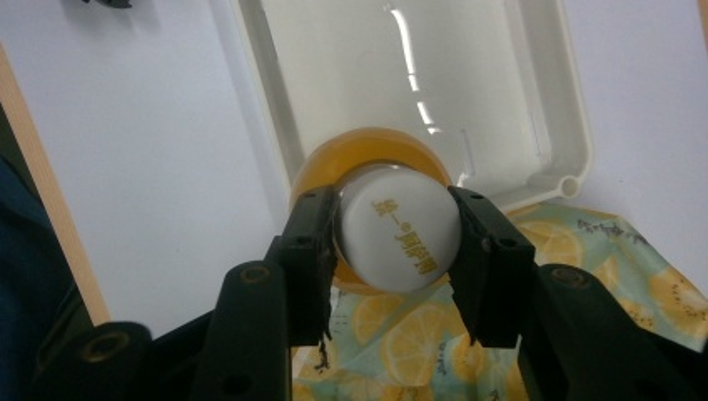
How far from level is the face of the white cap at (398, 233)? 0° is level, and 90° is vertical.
6°
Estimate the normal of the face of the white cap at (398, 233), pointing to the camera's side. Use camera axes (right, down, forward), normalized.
x=0.06, y=-0.02, z=-1.00
